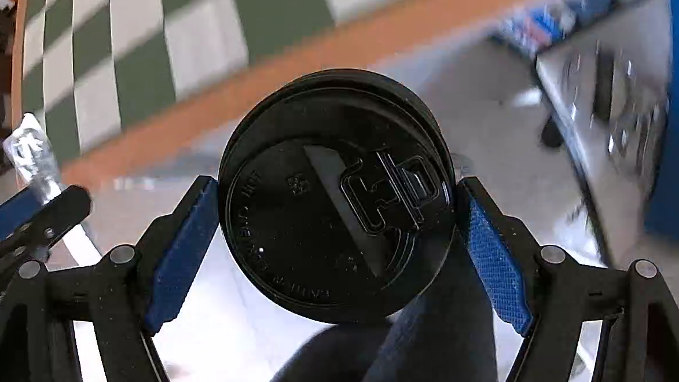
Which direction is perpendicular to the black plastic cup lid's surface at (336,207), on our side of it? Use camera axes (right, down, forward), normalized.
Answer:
(-0.11, 0.21, -0.97)
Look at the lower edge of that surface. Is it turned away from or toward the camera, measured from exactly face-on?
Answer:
away
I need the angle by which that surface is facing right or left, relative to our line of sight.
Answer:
left by 7 degrees
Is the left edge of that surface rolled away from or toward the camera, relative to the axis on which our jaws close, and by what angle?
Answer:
away by 7 degrees
